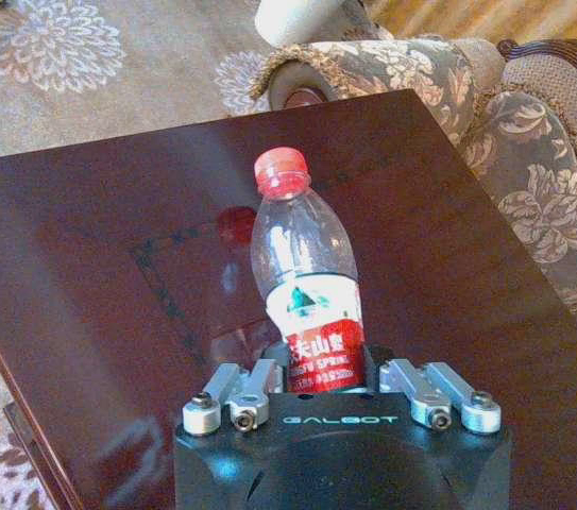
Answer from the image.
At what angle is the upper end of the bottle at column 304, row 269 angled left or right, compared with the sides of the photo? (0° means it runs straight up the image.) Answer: left by 15°
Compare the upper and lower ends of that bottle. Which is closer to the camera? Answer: lower
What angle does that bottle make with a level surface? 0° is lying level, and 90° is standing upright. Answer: 5°
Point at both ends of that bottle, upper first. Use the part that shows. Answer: column 273, row 149 and column 335, row 391
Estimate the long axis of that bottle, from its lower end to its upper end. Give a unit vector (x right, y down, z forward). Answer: (-0.21, -0.85, 0.48)
